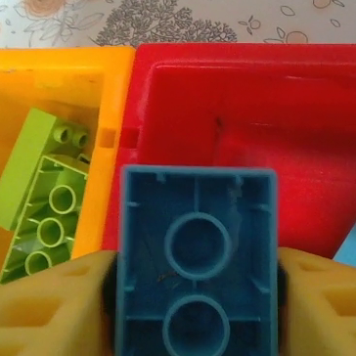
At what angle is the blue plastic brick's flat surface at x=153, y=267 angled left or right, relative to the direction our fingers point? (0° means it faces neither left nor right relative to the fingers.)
Right by 2 degrees
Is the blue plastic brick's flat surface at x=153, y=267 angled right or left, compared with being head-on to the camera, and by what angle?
Left by 4 degrees
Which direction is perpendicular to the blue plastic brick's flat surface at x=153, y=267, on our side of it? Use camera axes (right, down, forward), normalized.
[0.00, -0.02, -1.00]
